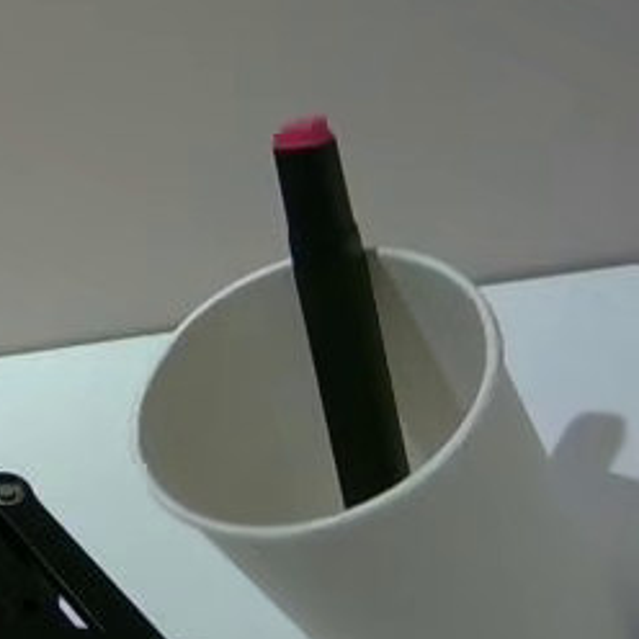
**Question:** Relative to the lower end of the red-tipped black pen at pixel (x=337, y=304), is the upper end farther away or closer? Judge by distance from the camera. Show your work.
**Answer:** Ends: upper (x=299, y=120); lower (x=378, y=505)
Axis, lower to upper (right, down, forward): [-0.14, -0.94, -0.31]
Result: closer

